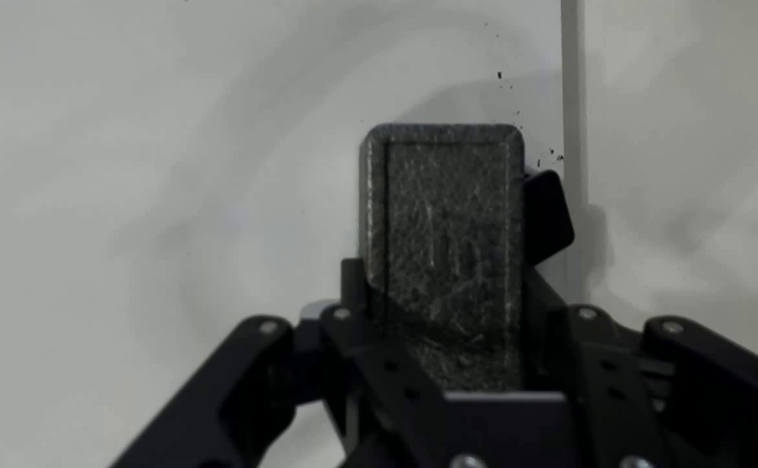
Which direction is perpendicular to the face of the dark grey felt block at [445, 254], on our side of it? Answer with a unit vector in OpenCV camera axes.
x=0.07, y=-0.06, z=-1.00

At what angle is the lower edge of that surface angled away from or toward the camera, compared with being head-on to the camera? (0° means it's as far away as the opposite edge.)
1° toward the camera

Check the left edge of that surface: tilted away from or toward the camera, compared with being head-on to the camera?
Toward the camera

